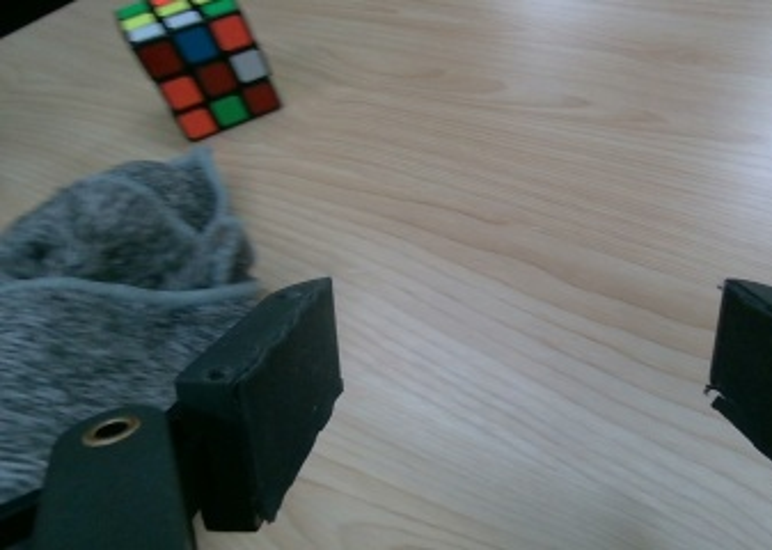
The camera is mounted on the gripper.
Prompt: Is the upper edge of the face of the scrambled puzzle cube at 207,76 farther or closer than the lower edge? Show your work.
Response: Normal (right, down, forward): [0.38, 0.64, -0.67]
Result: closer

